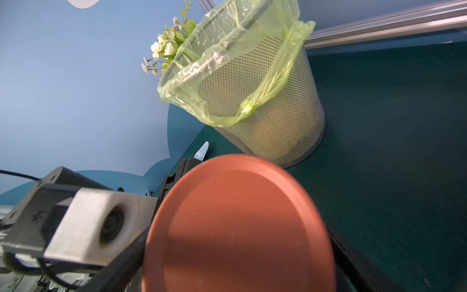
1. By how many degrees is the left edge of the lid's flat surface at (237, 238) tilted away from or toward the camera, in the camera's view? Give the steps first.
Normal (right, down, forward): (-0.10, -0.28, -0.95)
Result: away by 4°
